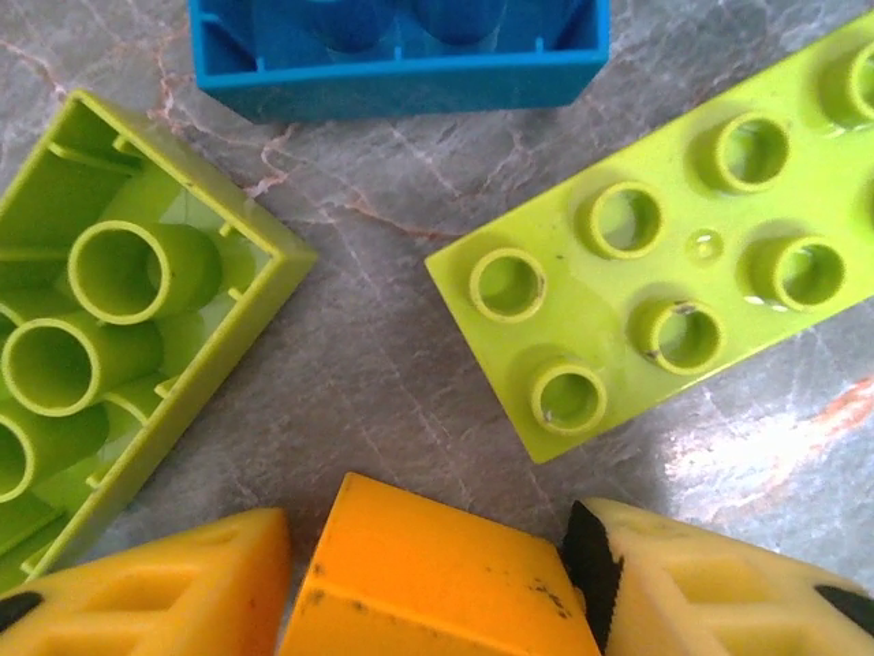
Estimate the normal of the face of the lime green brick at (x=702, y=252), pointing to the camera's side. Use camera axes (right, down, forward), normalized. x=-0.03, y=0.14, z=-0.99
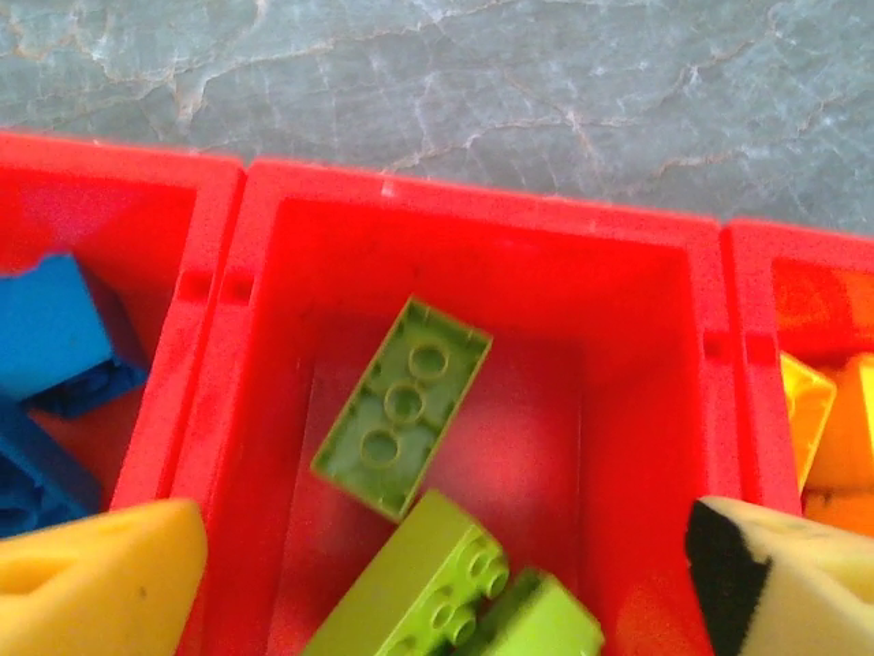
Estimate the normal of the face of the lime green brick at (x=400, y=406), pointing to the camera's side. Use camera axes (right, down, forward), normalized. x=0.07, y=-0.31, z=-0.95
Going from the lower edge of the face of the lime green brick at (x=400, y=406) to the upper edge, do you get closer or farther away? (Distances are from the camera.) Farther away.
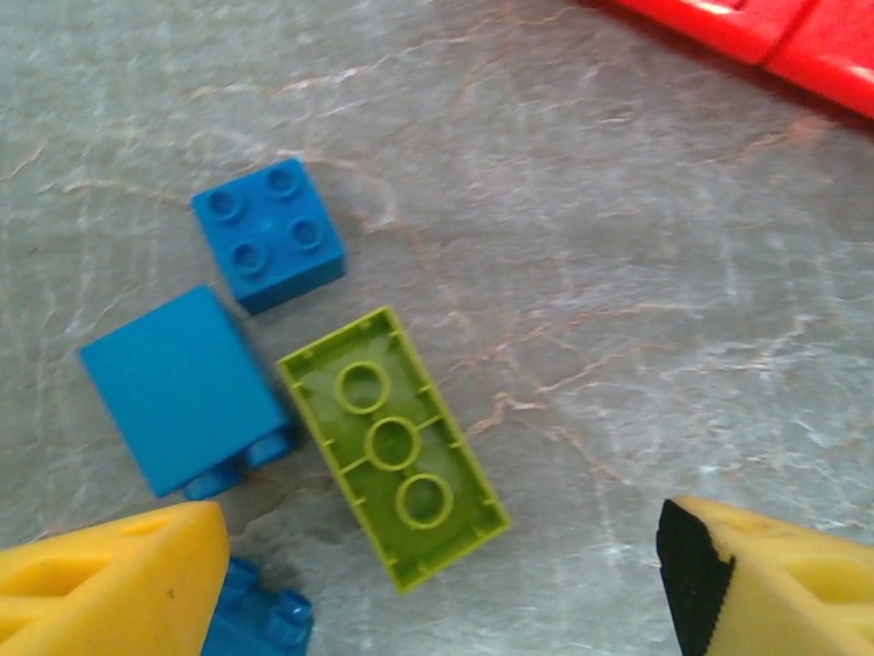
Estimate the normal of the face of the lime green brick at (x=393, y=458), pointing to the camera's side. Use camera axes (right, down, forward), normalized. x=0.08, y=-0.18, z=-0.98
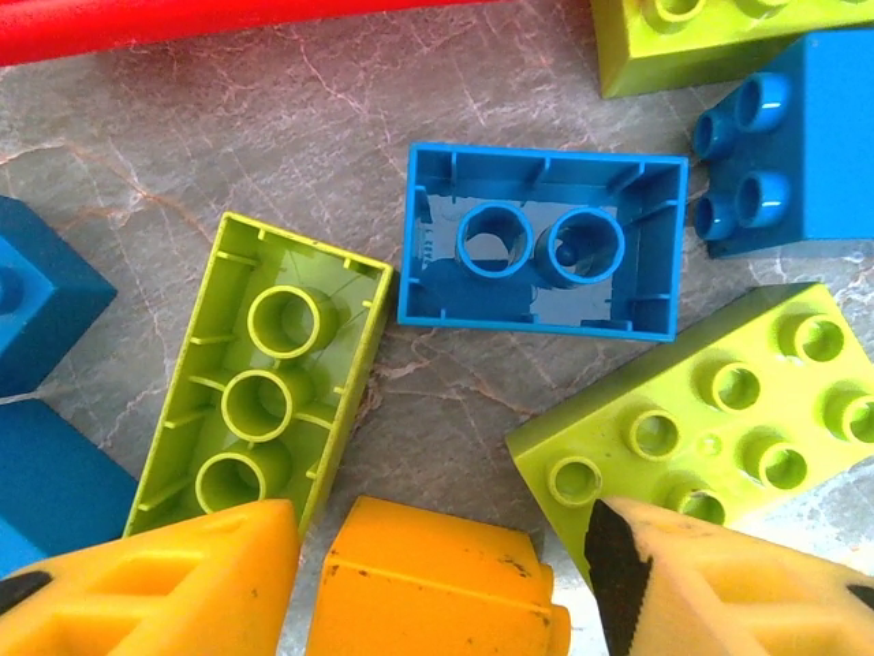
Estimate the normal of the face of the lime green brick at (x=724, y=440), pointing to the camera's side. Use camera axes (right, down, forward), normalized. x=-0.04, y=0.02, z=-1.00
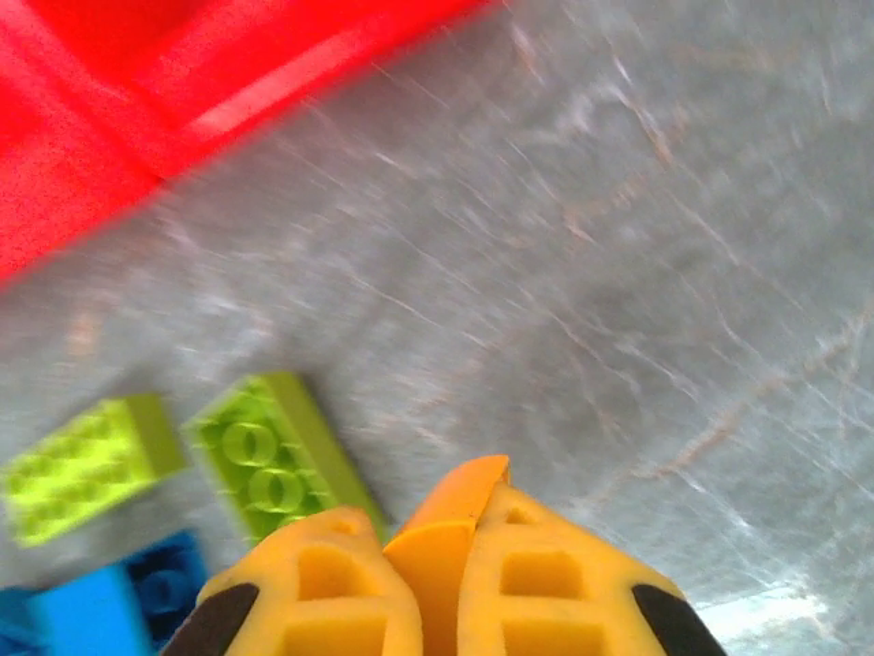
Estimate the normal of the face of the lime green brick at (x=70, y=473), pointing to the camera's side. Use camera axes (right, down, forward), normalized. x=-0.32, y=0.01, z=-0.95
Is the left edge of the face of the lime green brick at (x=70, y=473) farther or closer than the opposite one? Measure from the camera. Farther.
